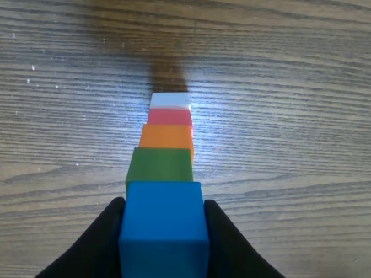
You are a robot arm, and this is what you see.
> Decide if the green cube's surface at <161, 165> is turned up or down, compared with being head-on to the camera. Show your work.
Normal (right, down, forward): [0.03, -0.80, -0.60]
Result: Up
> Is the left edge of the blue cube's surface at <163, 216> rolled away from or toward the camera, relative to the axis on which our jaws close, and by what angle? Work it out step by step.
Normal (right, down, forward): [0.07, -0.83, -0.55]
Line between the fingertips: [1.00, 0.02, 0.07]
Result: 0 deg
